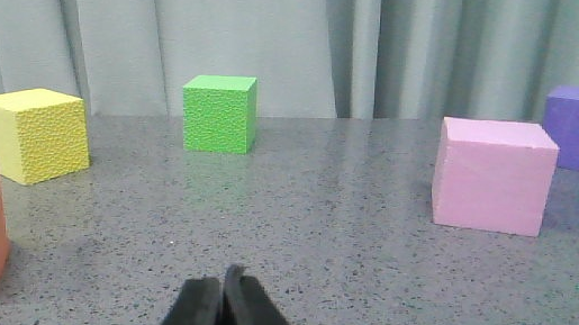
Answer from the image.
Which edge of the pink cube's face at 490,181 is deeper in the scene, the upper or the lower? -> Lower
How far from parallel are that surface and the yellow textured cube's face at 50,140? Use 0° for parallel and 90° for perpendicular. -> 66 degrees
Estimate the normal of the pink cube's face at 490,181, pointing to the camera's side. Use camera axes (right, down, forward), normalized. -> (-0.21, 0.31, -0.93)
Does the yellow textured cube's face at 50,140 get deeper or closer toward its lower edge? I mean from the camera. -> Deeper
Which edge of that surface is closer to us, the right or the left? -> Left
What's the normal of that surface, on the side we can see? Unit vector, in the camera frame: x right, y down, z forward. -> (0.81, 0.24, -0.54)
